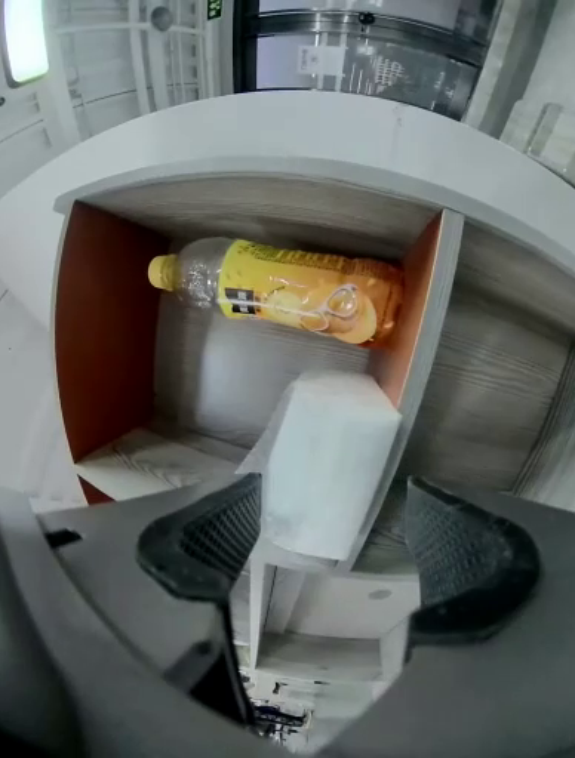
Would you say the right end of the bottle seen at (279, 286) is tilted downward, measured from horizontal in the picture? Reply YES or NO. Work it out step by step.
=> Ends: right (397, 315); left (149, 266)
Result: YES
